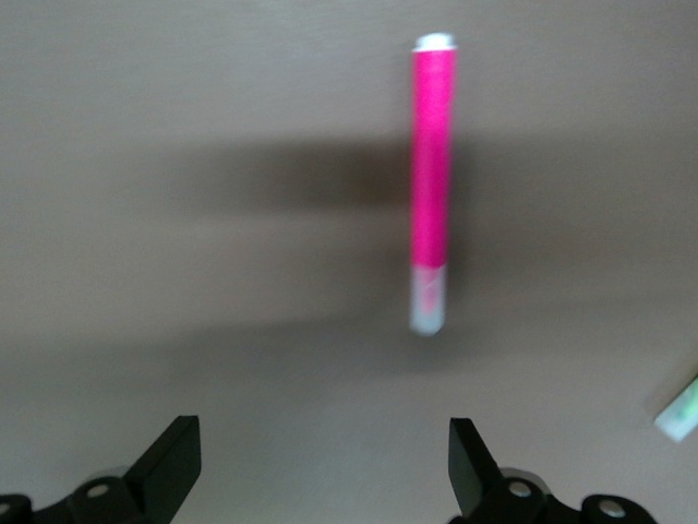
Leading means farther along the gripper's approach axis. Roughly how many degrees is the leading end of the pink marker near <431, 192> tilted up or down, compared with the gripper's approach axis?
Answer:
Down by 68°
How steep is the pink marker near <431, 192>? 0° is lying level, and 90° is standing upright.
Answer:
2°
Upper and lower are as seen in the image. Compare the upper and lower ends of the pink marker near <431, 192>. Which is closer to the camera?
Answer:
Upper
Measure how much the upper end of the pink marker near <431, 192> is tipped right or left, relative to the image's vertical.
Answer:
Right by 1°
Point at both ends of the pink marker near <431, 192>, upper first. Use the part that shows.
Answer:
<433, 33> and <428, 334>
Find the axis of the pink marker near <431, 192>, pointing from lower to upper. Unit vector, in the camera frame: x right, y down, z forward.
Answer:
x=-0.07, y=-0.90, z=-0.44
